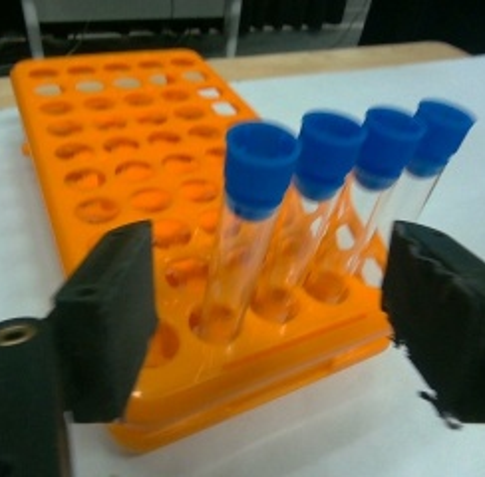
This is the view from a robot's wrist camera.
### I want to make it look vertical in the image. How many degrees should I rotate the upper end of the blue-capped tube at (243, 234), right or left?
Turn it 15° left

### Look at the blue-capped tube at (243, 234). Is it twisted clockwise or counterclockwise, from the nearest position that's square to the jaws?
Clockwise

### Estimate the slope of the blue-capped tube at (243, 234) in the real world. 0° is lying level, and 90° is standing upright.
85°

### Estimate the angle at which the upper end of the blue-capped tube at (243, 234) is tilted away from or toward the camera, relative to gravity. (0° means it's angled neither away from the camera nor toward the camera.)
4° toward

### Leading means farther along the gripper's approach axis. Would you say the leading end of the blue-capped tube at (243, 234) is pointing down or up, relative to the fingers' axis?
Down

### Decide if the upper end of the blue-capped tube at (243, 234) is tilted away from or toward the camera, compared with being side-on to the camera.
Toward

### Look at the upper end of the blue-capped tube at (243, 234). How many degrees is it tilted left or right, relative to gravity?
3° right

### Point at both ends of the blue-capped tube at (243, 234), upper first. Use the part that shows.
(271, 124) and (214, 343)

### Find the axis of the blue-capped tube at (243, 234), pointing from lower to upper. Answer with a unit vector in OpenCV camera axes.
(0.17, -0.66, -0.73)

